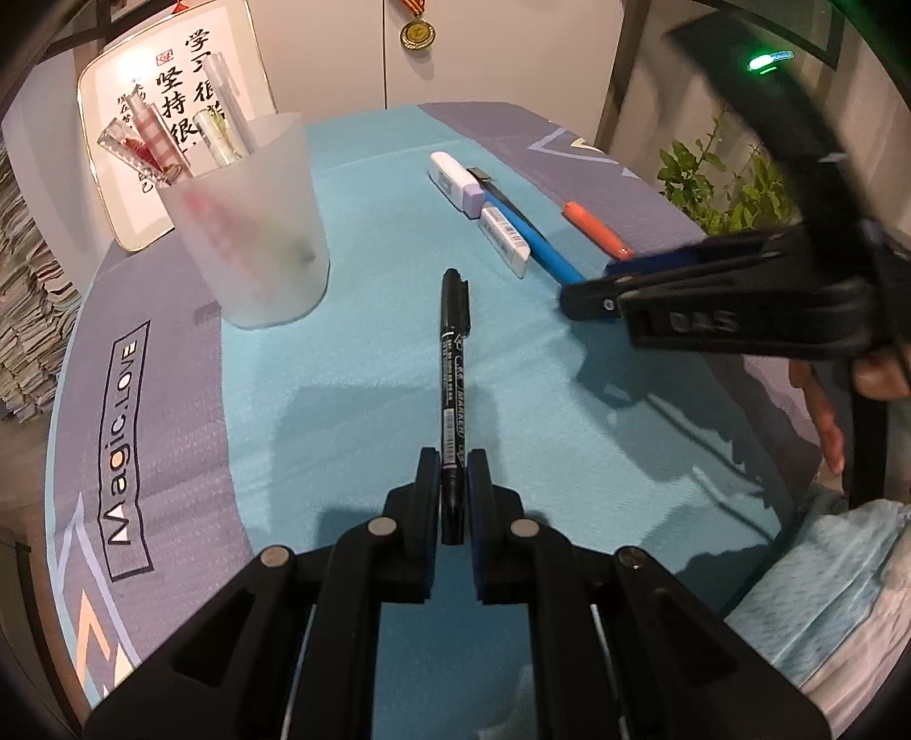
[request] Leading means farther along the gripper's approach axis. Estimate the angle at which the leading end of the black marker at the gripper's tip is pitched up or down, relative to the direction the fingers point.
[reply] 43° up.
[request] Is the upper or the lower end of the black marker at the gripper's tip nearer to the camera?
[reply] Lower.
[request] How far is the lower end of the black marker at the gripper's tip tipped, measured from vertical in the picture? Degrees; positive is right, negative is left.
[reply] 0
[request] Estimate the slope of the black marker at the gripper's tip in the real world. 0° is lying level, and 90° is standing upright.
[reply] 0°.
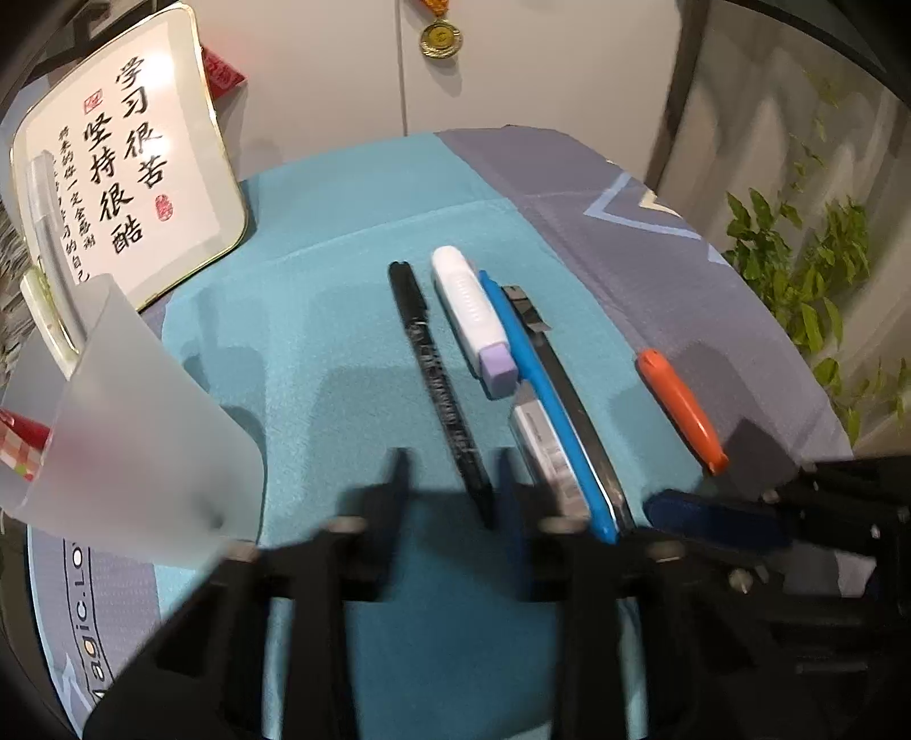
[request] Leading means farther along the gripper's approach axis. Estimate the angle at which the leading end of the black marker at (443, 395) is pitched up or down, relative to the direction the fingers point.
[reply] 43° up.
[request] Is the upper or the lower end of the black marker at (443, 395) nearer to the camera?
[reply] Lower.
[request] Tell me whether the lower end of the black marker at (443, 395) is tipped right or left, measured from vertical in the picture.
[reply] Right.
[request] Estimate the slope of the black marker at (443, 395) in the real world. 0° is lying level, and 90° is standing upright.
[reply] 1°.
